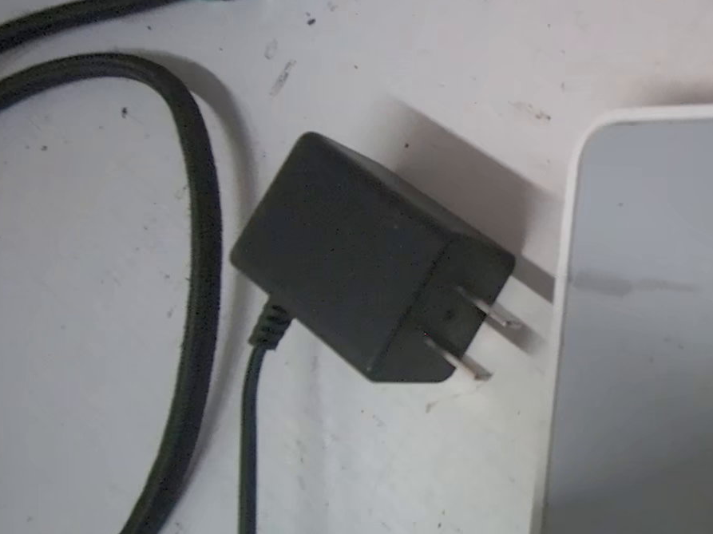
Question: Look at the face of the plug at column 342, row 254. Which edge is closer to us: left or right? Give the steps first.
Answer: Normal (right, down, forward): x=-0.68, y=-0.21, z=-0.71
Result: Right

